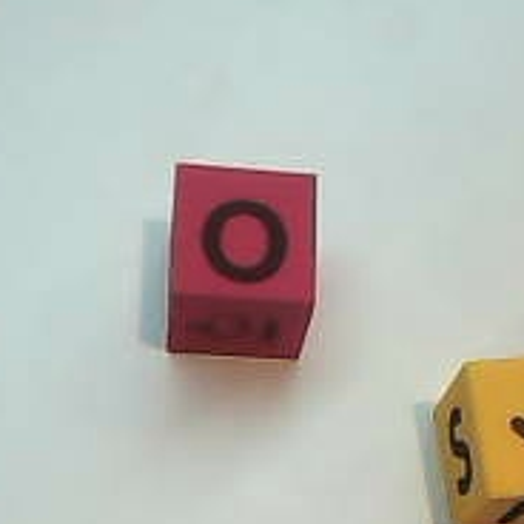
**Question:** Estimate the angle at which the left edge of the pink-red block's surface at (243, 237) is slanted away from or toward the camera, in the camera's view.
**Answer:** 4° toward

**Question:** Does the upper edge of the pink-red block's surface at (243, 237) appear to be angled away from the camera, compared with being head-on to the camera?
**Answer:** yes

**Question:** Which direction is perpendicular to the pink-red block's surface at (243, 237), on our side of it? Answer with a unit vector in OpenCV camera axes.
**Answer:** x=0.07, y=-0.42, z=-0.90

